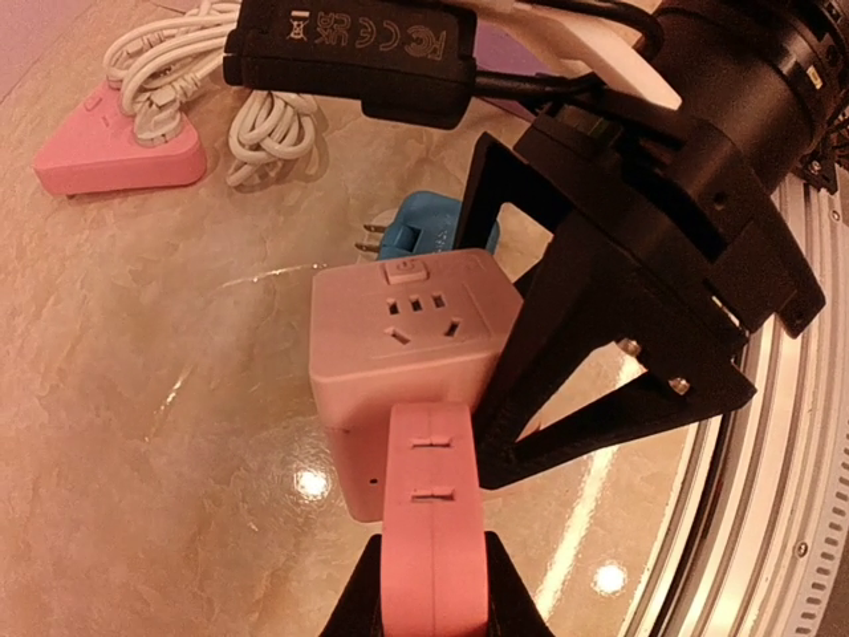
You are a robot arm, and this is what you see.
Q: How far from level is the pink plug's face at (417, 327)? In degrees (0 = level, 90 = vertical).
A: 36°.
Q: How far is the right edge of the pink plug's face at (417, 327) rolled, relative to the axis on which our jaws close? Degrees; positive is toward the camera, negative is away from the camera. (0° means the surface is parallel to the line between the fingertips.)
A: 3
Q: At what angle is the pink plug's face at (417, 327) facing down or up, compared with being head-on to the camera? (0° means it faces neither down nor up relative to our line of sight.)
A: Up by 53°.
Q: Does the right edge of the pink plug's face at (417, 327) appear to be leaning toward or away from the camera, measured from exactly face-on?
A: Toward.
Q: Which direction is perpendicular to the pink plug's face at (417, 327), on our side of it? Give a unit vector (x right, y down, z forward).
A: [-0.08, -0.80, -0.59]
